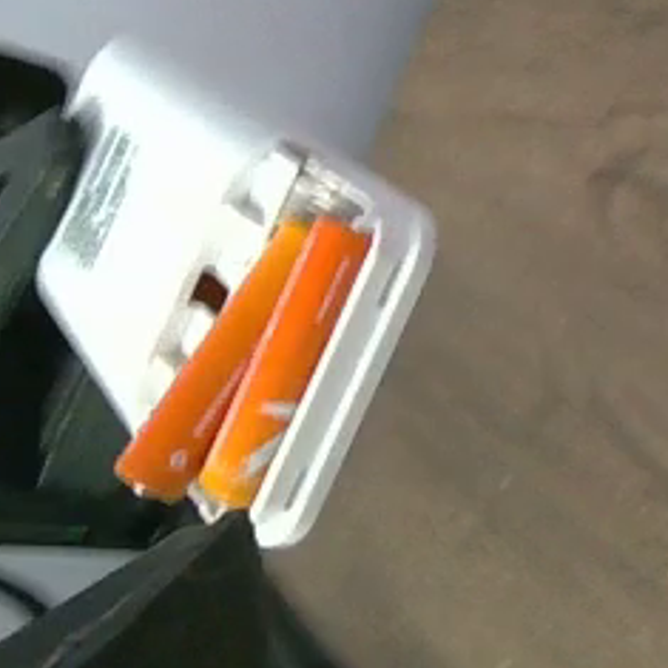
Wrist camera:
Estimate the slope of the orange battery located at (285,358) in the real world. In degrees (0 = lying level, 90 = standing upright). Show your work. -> Ends: upper (347,223); lower (219,503)
Axis, lower to upper (right, down, forward): (0.38, -0.90, -0.21)
Up: (-0.85, -0.18, -0.50)
Result: 3°
